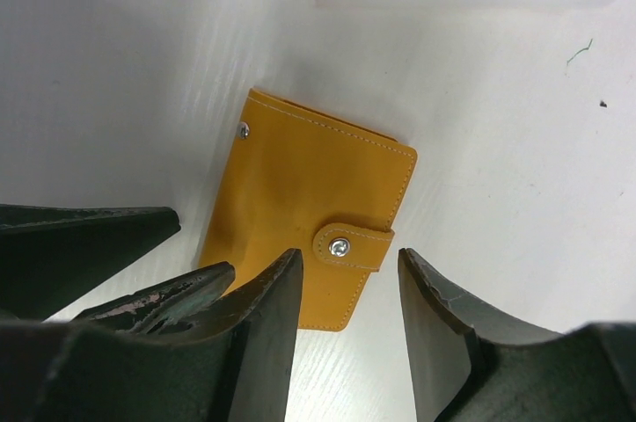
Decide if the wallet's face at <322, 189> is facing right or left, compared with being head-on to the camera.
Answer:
Right
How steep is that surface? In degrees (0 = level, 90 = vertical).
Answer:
3 degrees
